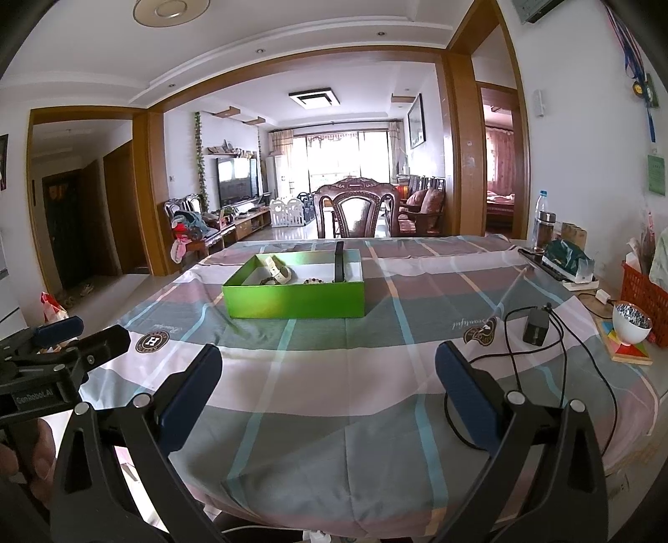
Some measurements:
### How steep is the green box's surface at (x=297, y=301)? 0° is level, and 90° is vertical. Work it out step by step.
Normal (right, down, forward): x=-0.04, y=0.39, z=-0.92
Up: x=-0.07, y=-0.92, z=-0.38
Result: 89°

